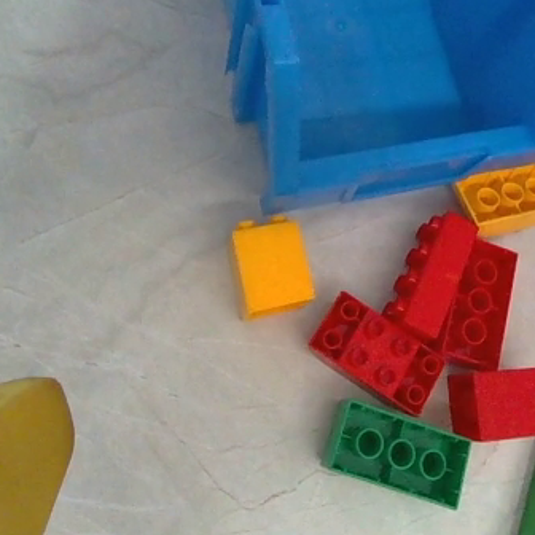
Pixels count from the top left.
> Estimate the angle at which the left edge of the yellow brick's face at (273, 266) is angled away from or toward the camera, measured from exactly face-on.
toward by 8°
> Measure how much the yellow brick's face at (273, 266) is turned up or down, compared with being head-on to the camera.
up by 11°
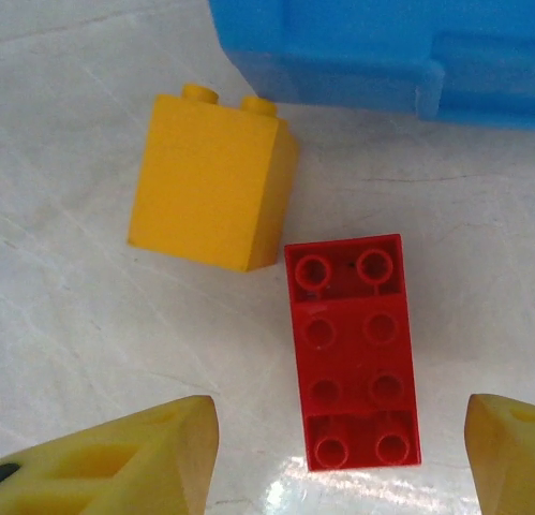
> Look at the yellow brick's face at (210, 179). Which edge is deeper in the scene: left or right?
left
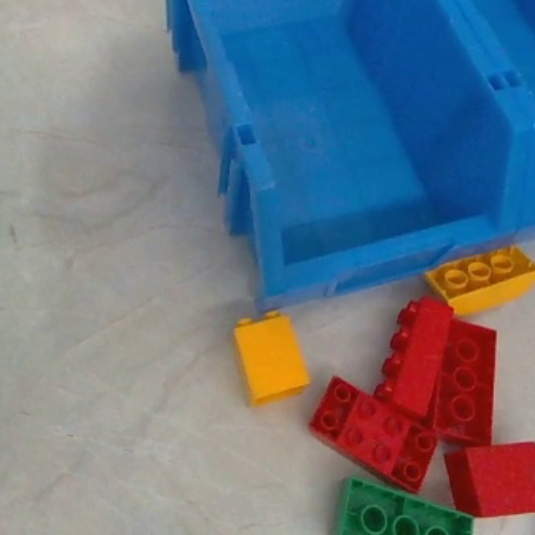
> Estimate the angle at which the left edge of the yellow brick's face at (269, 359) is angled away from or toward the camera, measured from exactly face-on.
toward by 6°
